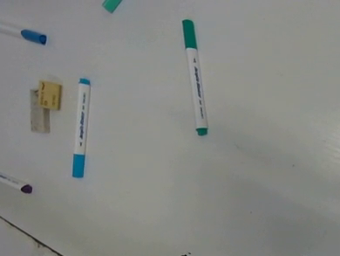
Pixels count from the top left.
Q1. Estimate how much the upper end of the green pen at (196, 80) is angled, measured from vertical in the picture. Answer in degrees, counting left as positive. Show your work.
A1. Ends: upper (187, 19); lower (203, 135)
Result: 8

